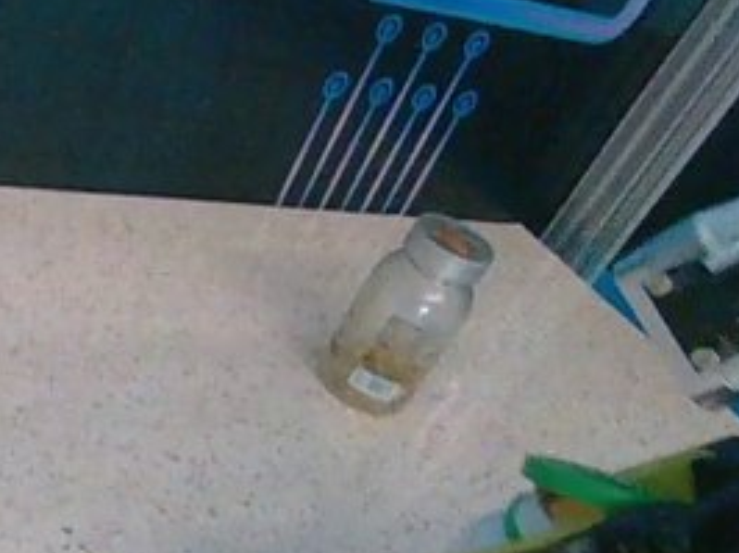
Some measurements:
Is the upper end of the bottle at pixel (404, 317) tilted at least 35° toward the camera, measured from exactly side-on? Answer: no
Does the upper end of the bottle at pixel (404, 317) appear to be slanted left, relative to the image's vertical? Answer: no
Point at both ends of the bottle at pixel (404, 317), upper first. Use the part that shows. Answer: (467, 227) and (343, 403)
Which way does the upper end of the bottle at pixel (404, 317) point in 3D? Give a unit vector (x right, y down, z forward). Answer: (0.51, -0.80, -0.31)
